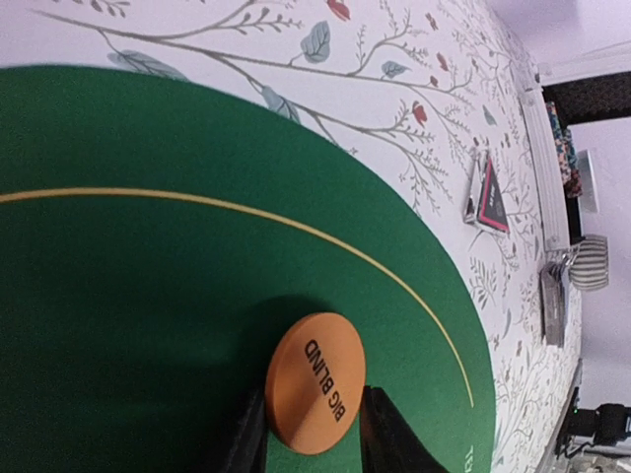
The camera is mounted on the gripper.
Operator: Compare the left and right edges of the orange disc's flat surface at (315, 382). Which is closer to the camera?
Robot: The left edge.
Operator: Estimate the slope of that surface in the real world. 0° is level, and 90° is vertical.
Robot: 4 degrees.
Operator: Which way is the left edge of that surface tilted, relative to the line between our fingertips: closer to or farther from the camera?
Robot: Closer to the camera.
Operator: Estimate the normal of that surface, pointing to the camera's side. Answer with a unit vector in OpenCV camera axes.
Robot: (0.67, -0.13, -0.73)
